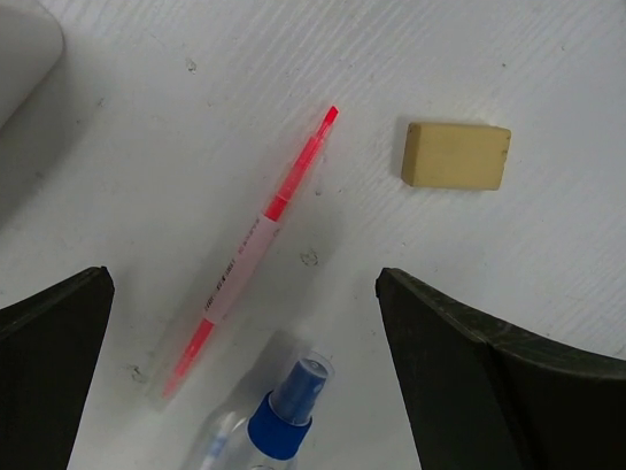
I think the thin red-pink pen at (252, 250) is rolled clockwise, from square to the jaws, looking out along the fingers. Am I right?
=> Yes.
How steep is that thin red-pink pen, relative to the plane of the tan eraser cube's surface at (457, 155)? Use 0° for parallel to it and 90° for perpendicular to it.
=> 1 degree.
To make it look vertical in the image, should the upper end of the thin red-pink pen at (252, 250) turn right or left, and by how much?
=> Turn it left by 30 degrees.
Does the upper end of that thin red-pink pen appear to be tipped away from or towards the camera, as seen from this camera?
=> Towards.
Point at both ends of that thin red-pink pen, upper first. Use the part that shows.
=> (336, 107) and (165, 398)
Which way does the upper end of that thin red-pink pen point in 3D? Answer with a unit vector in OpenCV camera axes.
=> x=0.51, y=-0.83, z=-0.22
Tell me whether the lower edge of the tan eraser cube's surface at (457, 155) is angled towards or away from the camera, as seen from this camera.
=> Away.
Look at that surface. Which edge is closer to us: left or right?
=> Left.
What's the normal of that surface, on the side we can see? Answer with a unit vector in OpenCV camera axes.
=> x=0.11, y=0.35, z=-0.93
